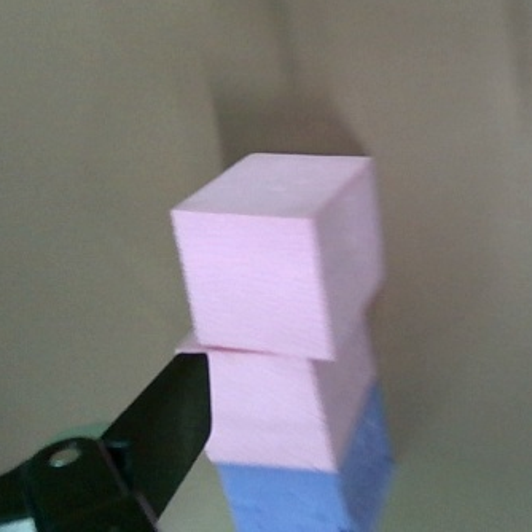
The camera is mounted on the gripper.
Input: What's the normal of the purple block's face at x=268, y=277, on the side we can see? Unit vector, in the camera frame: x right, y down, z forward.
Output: [-0.49, 0.46, -0.75]
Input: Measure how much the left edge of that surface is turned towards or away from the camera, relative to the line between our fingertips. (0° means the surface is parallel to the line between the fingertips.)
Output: 16 deg away.
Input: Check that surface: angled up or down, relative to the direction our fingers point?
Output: Down.
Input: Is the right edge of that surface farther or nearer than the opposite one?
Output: Nearer.
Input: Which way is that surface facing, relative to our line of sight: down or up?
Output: Down.
